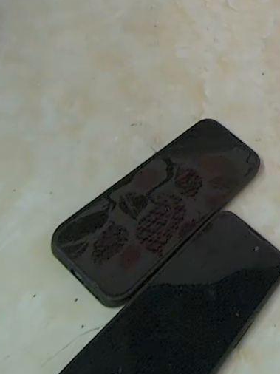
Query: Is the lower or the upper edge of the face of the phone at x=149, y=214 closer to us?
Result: lower
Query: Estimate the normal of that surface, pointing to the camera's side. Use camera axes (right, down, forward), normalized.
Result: x=0.08, y=-0.60, z=-0.80
